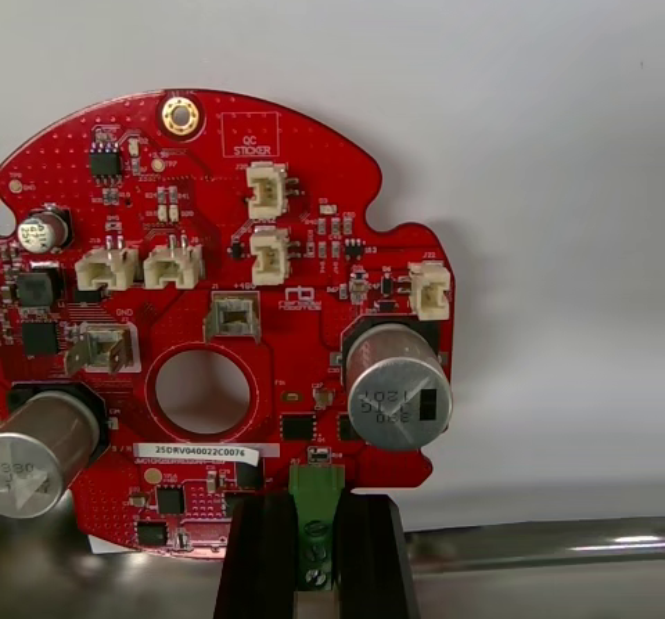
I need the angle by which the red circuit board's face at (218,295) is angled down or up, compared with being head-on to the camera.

down by 21°

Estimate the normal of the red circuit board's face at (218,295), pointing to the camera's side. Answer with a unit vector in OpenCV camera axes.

x=0.02, y=0.37, z=-0.93

